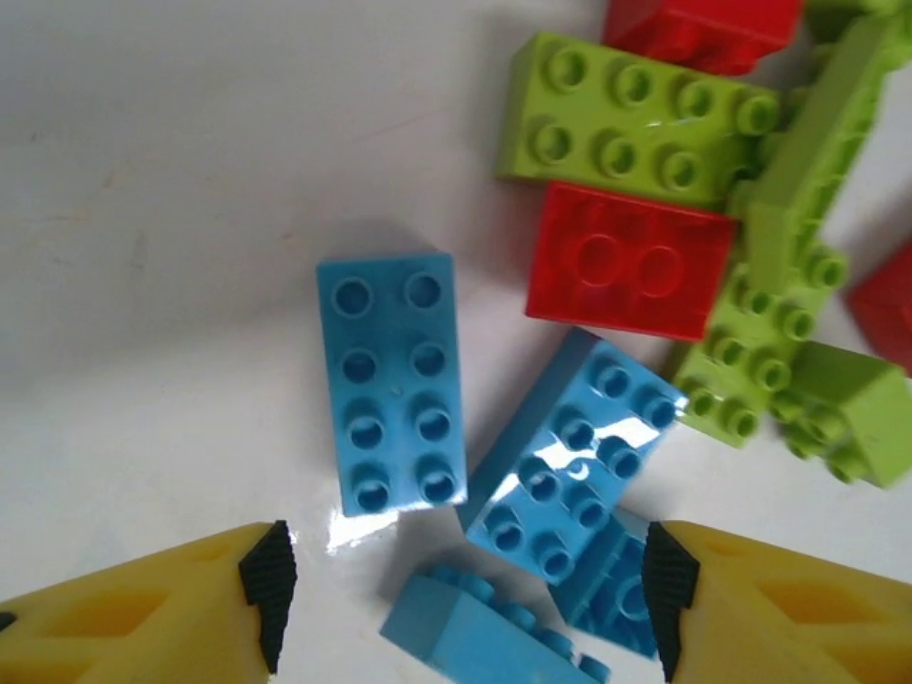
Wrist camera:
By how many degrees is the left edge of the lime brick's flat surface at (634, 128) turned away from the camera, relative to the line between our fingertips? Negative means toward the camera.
-9
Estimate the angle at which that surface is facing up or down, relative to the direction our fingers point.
13° up
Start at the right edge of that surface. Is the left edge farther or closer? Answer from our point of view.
closer
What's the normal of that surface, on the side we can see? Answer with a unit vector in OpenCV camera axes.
(0.15, 0.21, -0.97)
